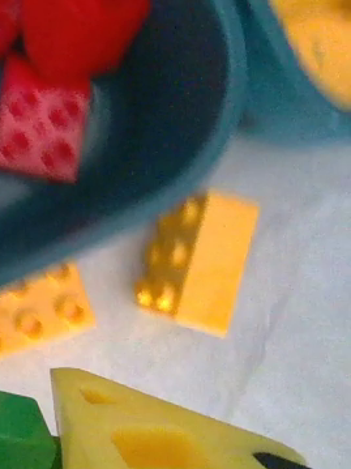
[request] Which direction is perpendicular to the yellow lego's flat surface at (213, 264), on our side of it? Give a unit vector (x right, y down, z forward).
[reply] x=0.47, y=0.00, z=-0.88
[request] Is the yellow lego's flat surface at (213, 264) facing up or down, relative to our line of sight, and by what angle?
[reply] 3° down.
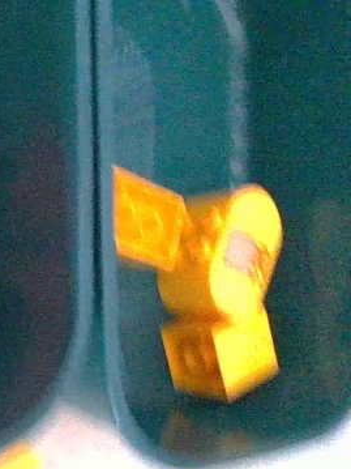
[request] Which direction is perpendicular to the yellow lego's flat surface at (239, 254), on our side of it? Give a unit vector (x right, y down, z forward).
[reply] x=0.72, y=-0.09, z=-0.69
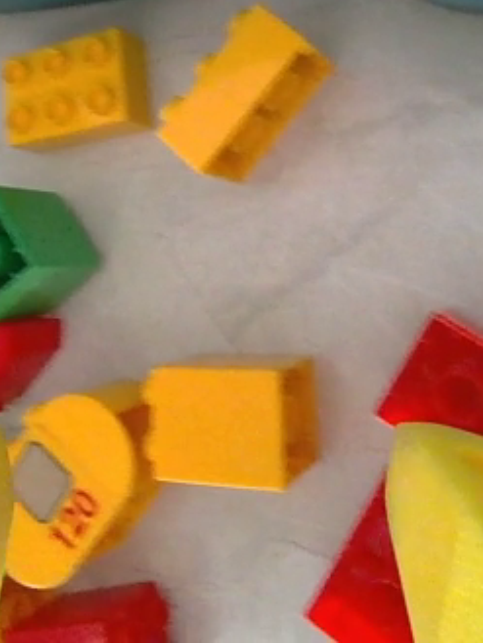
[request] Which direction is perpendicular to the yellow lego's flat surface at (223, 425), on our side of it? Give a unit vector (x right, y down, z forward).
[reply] x=-0.37, y=0.08, z=-0.93
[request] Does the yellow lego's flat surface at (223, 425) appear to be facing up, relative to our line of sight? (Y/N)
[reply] N
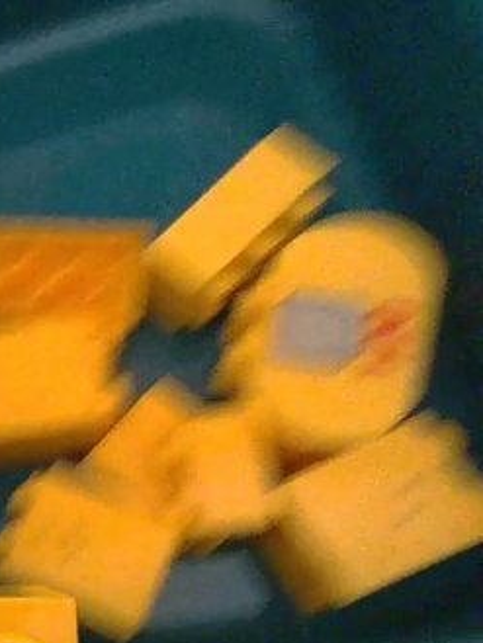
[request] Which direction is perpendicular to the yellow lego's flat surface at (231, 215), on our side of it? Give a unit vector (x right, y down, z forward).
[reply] x=0.20, y=-0.37, z=-0.91
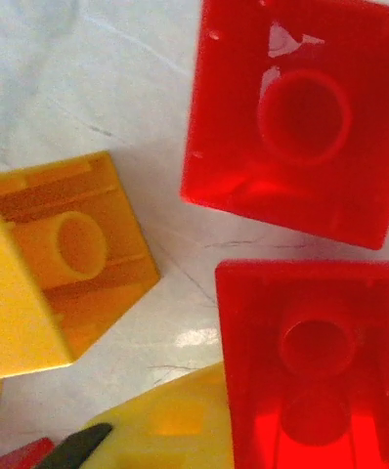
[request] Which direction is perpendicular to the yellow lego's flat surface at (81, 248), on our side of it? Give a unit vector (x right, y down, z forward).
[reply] x=0.85, y=-0.22, z=-0.47
